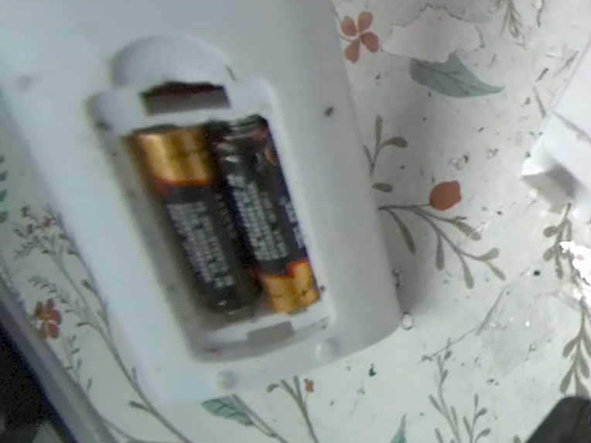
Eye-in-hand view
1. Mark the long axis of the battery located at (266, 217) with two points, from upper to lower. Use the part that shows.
(233, 120) and (298, 310)
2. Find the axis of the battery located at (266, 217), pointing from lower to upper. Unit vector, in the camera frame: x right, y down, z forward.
(-0.26, -0.86, -0.43)
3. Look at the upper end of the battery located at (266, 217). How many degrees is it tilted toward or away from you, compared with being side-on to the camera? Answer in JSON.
{"direction": "toward", "degrees": 25}
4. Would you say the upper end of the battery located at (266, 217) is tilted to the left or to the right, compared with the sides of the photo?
Left
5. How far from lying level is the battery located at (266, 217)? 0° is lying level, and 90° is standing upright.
22 degrees
